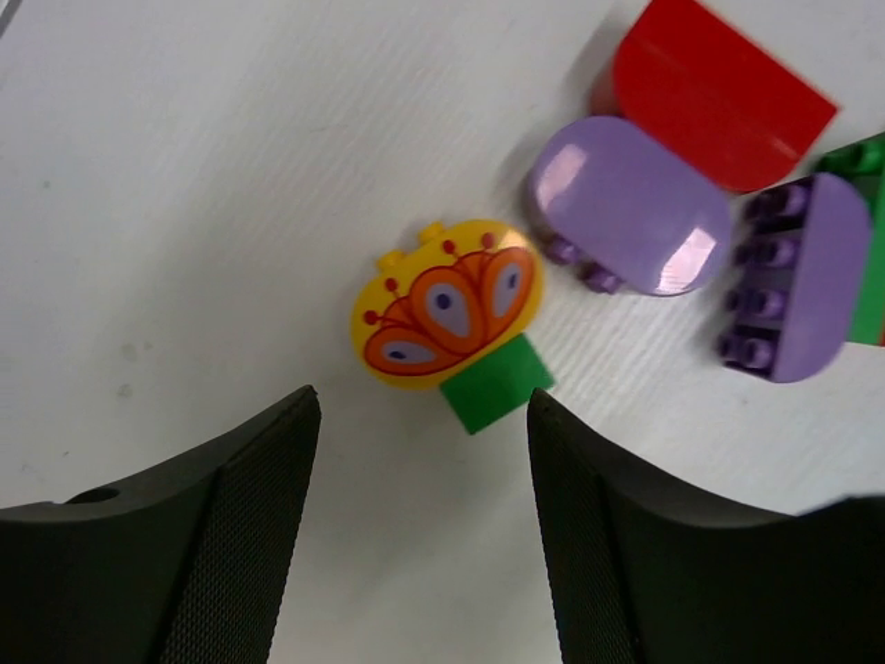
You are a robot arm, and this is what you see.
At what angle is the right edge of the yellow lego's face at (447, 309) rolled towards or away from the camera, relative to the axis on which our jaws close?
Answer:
towards by 3 degrees
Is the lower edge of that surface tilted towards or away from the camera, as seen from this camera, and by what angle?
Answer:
away by 2 degrees
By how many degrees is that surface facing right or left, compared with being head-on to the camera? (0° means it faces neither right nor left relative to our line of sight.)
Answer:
left by 2 degrees
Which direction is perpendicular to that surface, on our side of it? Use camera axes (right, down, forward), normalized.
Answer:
[-0.05, 0.07, -1.00]
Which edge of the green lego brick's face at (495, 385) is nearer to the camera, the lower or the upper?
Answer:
upper
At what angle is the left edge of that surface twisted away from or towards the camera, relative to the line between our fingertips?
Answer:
away by 2 degrees
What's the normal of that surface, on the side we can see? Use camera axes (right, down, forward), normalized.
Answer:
[-0.04, 0.09, -0.99]
